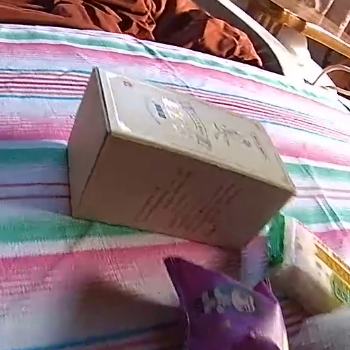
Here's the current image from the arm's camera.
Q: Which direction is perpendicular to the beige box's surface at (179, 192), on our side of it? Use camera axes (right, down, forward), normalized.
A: [0.21, 0.68, -0.70]
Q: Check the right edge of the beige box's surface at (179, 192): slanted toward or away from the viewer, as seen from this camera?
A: away from the viewer
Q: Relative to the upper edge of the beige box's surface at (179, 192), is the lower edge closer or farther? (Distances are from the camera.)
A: farther
